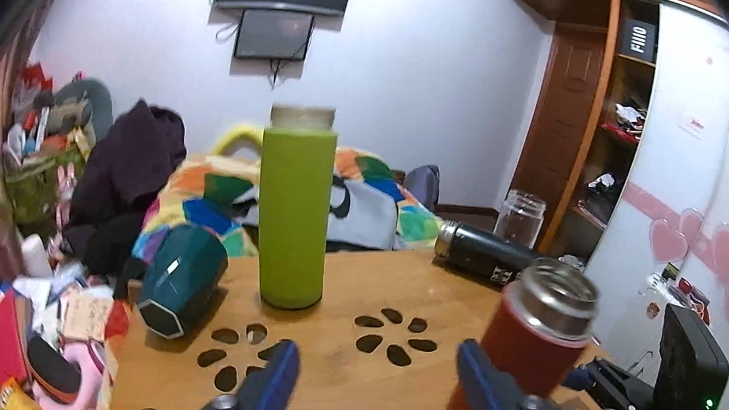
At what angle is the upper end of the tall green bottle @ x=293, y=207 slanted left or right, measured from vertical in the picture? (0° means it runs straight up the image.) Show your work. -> Ends: upper x=302, y=106; lower x=291, y=308
Result: 3 degrees right.
